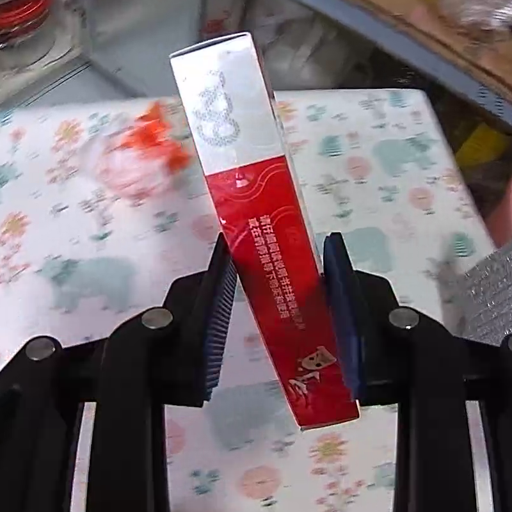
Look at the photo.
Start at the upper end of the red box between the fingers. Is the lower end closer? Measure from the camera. no
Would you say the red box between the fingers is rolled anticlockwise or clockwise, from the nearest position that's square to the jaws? anticlockwise
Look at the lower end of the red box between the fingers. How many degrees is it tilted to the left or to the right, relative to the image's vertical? to the right by 16°
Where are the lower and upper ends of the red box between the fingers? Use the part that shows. (327, 428) and (214, 38)
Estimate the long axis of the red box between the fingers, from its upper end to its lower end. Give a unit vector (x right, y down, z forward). [0.27, 0.88, 0.39]
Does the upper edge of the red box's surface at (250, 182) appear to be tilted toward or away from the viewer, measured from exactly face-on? toward the viewer
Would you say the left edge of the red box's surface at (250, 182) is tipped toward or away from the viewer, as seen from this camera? away from the viewer
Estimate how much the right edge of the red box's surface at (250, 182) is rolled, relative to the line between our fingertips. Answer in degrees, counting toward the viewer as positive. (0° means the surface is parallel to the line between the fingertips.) 4
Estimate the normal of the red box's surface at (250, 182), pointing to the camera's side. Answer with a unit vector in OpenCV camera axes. [-0.12, 0.42, -0.90]
